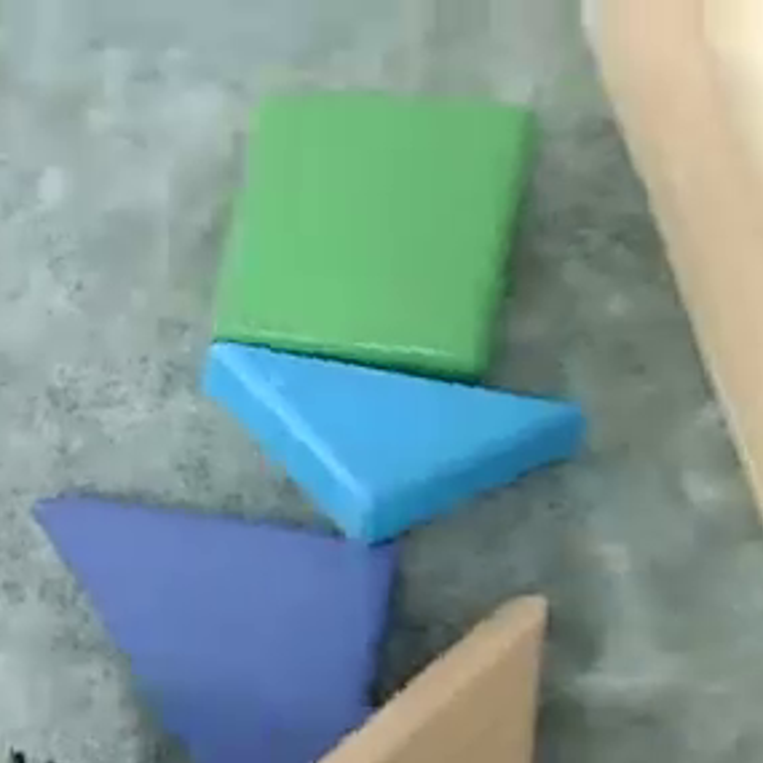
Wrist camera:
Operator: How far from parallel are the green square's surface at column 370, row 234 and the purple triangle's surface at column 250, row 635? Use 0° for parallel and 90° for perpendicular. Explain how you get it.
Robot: Normal (right, down, forward): [0.07, -0.35, -0.93]
Other normal: [0.04, -0.36, -0.93]
Result: 2°
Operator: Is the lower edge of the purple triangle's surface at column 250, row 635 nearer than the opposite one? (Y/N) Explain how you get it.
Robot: Normal (right, down, forward): [0.04, -0.36, -0.93]
Result: Y
